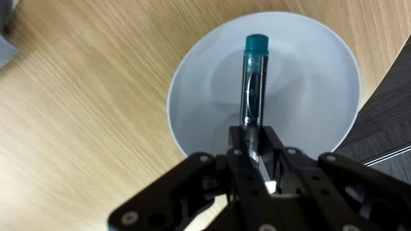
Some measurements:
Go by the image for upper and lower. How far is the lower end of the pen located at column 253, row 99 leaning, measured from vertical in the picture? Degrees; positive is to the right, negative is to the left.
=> -3
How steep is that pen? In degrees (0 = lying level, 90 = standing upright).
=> 17 deg
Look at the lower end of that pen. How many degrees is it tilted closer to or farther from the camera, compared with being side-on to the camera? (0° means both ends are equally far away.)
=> Farther by 9 deg
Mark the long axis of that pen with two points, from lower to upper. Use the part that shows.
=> column 250, row 162 and column 256, row 34
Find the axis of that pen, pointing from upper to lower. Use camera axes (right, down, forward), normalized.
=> [-0.01, 0.98, 0.21]
